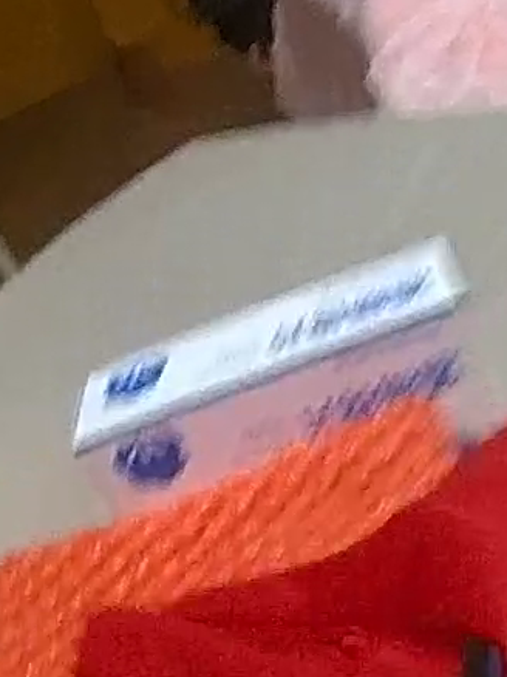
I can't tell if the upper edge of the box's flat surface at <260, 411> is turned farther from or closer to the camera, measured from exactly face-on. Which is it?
closer

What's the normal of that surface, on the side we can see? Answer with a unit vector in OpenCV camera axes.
x=-0.04, y=0.42, z=-0.91

